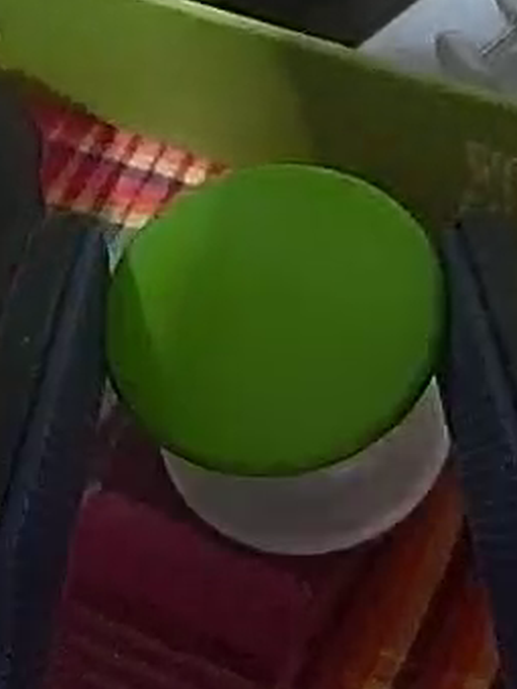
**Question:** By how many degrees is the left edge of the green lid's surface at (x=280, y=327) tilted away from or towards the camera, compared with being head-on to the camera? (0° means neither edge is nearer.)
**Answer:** away by 8°

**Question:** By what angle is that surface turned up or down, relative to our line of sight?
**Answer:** up by 22°

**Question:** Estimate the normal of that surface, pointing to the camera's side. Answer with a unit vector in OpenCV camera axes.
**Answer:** [-0.14, -0.35, -0.92]

